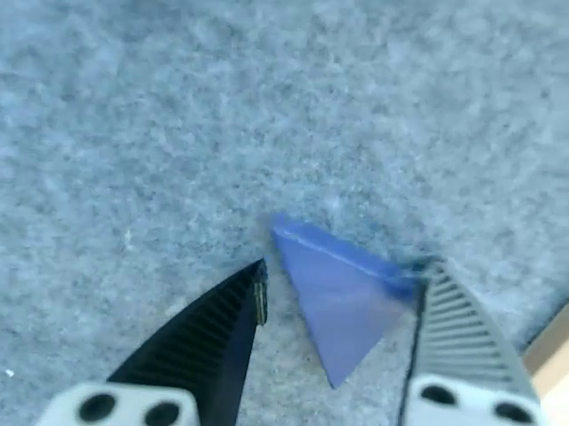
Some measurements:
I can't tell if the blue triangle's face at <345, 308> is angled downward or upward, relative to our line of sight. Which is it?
down

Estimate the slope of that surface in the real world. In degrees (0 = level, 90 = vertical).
4 degrees

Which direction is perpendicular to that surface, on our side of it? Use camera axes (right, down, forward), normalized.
x=-0.09, y=0.44, z=-0.89

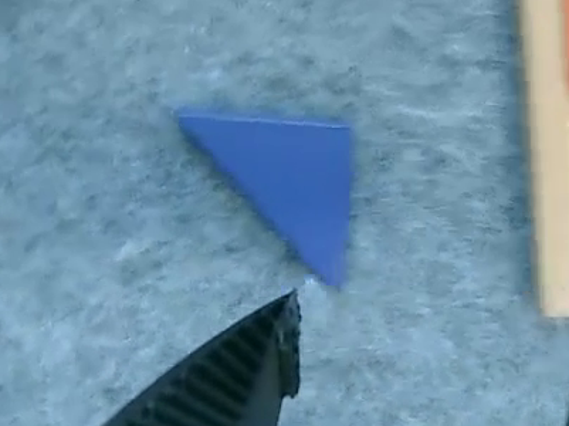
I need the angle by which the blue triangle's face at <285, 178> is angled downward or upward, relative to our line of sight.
7 degrees down

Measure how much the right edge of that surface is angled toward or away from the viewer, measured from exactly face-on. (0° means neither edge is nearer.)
7 degrees toward

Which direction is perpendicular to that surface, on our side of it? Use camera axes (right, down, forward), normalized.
x=-0.13, y=0.18, z=-0.98

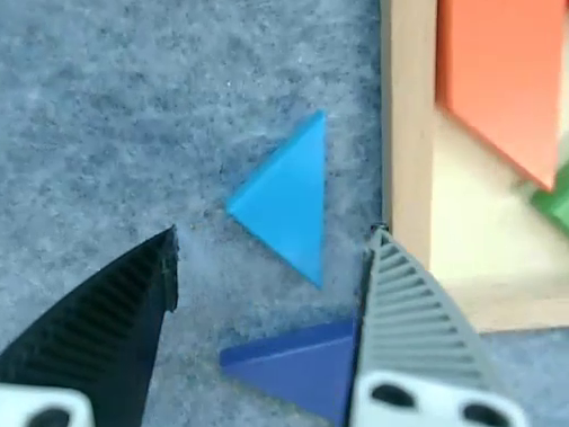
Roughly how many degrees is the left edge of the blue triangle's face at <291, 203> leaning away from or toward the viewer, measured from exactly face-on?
6 degrees toward

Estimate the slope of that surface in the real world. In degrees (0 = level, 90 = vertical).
2 degrees

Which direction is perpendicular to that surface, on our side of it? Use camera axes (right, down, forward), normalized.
x=0.08, y=0.40, z=-0.91

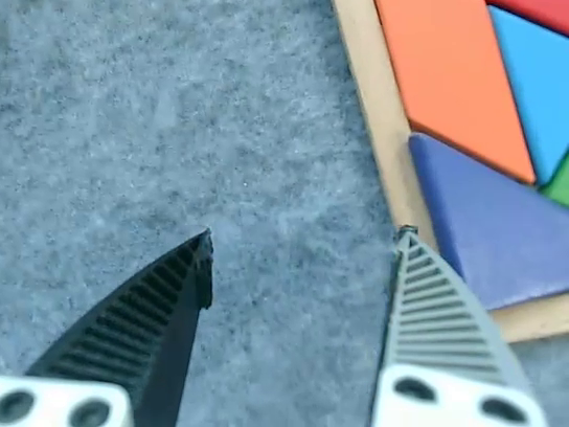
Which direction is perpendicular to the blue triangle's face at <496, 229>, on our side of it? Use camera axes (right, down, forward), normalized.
x=-0.11, y=0.06, z=-0.99

